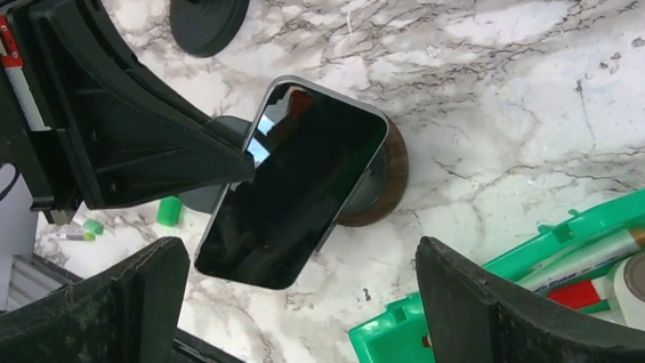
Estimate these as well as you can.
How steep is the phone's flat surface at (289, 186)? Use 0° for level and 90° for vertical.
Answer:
56 deg
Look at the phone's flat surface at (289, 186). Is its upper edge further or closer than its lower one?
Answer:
closer
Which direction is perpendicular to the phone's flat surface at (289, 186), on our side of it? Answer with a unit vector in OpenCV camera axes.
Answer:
x=0.19, y=0.43, z=-0.88
